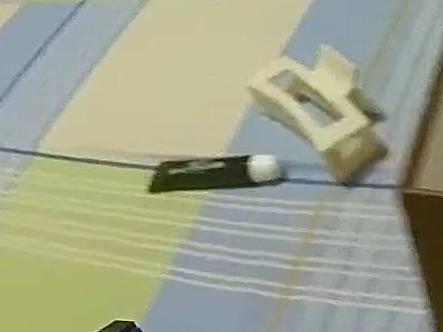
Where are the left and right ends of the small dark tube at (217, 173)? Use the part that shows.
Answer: (147, 178) and (288, 168)
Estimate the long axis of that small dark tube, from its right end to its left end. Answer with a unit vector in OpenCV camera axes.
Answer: [-0.89, 0.07, 0.44]
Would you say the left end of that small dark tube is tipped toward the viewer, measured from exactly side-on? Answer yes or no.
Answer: No
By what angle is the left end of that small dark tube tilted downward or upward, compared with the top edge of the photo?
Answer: 4 degrees downward
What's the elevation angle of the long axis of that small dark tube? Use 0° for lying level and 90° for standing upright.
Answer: 3 degrees
